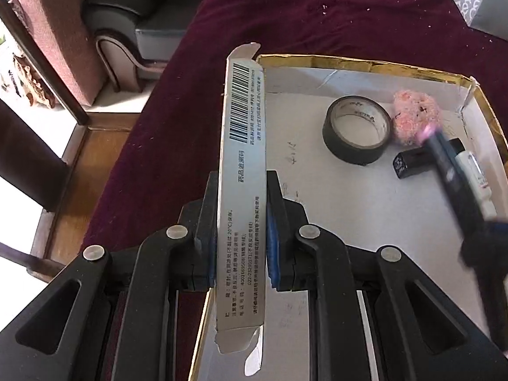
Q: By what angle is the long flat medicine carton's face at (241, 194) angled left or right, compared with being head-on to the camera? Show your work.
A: Normal (right, down, forward): x=0.41, y=-0.29, z=-0.86
Result: Right by 23 degrees
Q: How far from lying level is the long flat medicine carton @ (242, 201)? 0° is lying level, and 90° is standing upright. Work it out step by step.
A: Ends: upper (243, 45); lower (239, 354)
Axis, lower to upper (right, down, forward): x=-0.01, y=-0.95, z=0.30
Up: x=0.02, y=-0.38, z=-0.92
Result: 5 degrees
